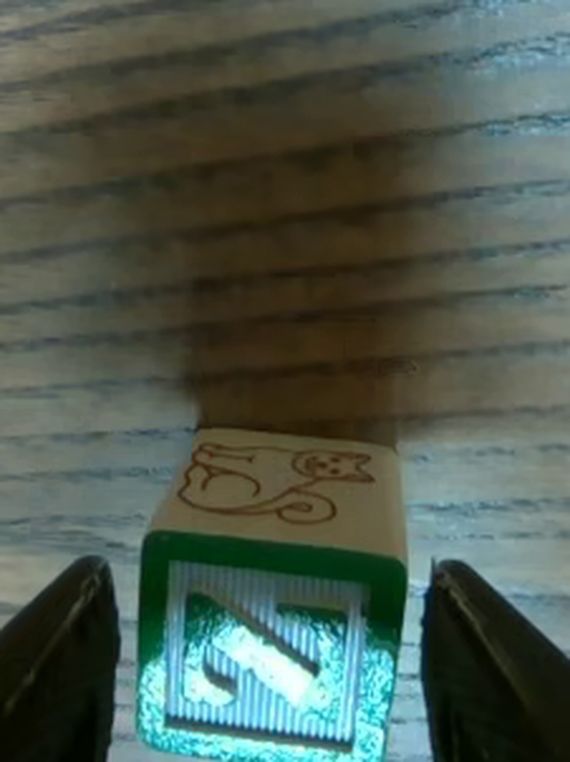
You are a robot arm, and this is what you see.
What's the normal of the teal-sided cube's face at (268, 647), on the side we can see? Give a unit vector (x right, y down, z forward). [-0.07, 0.22, -0.97]
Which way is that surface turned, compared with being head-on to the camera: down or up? down
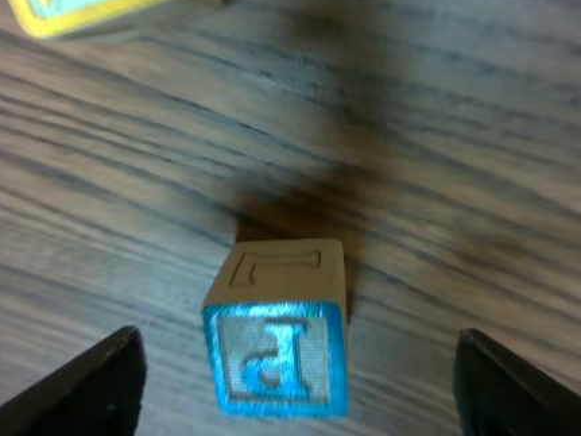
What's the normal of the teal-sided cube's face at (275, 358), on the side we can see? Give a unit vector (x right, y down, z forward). [-0.09, 0.34, -0.94]
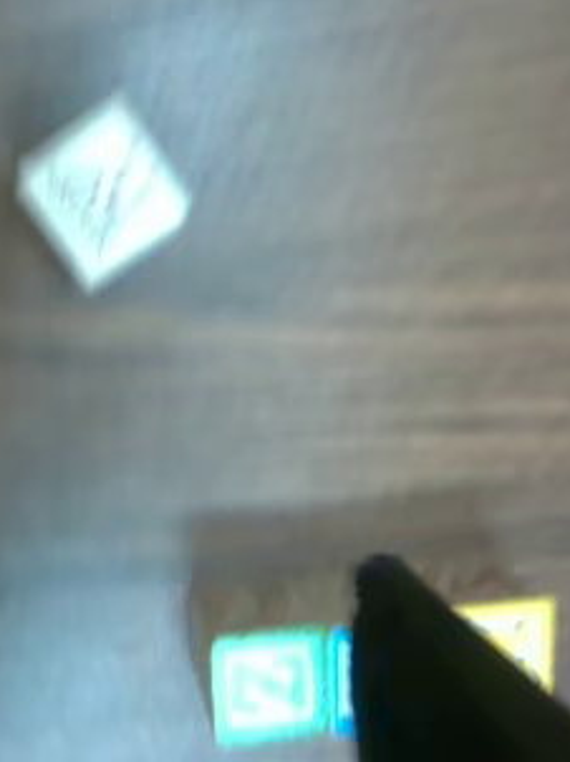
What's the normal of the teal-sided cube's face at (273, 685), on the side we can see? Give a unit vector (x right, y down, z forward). [0.25, 0.21, -0.94]
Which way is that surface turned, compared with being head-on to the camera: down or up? down
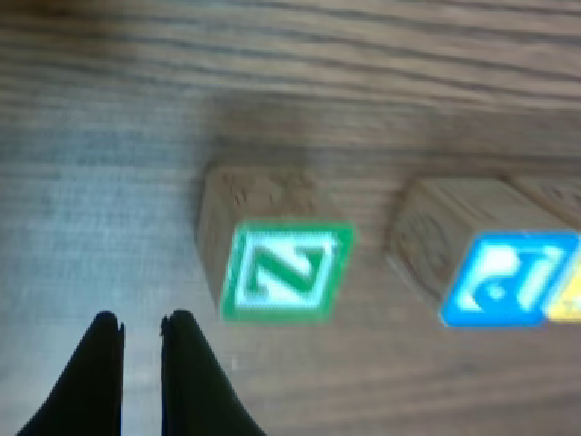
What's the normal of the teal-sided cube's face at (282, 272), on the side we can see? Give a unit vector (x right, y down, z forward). [0.31, 0.52, -0.80]
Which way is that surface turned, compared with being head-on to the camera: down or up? down
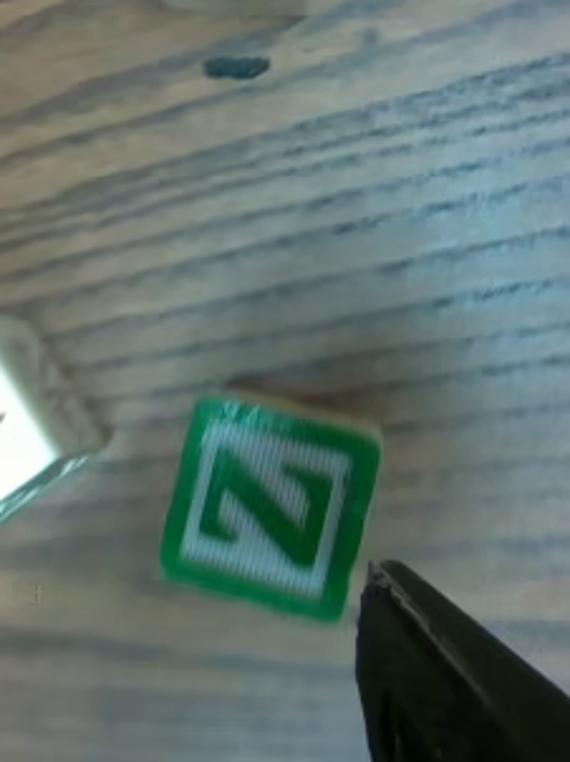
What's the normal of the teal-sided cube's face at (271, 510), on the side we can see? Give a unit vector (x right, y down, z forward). [-0.09, 0.01, -1.00]
